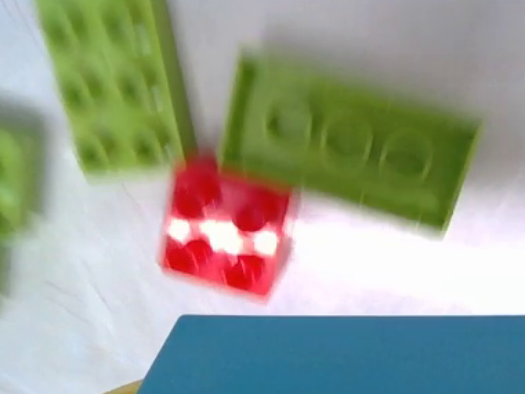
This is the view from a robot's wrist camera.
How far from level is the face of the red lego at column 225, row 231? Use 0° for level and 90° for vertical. 5°
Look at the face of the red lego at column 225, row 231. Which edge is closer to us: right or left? the right edge
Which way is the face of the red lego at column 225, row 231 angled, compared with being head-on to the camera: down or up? down
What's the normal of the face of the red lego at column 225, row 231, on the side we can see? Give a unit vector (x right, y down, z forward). [-0.20, 0.25, -0.95]
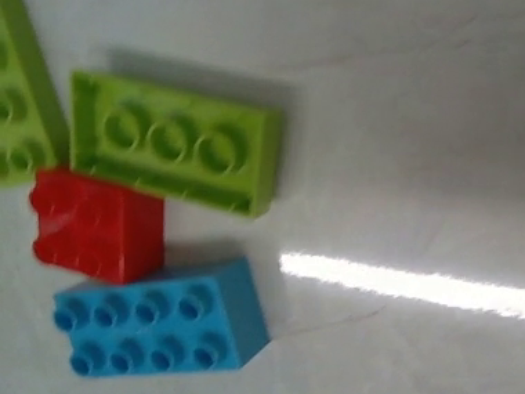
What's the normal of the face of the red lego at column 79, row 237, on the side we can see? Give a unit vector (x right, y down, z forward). [-0.42, 0.15, -0.89]
